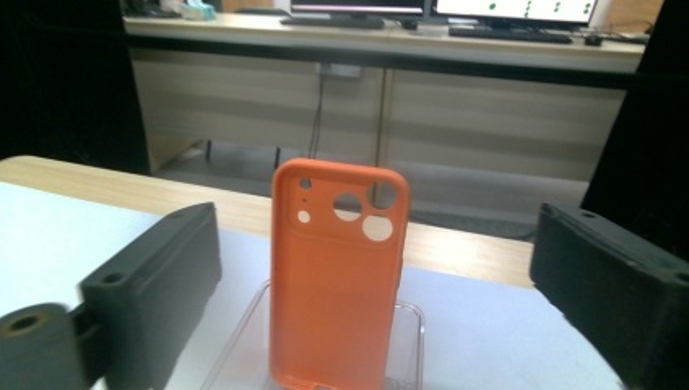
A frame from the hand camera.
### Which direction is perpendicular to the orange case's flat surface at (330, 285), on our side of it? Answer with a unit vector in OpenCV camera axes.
x=-0.17, y=0.27, z=-0.95

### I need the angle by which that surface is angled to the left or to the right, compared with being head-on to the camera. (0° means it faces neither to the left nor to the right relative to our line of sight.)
Left by 14 deg.

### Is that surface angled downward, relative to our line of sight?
Yes.

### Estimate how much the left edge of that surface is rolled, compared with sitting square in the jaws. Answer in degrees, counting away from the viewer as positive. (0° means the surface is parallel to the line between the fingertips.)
10

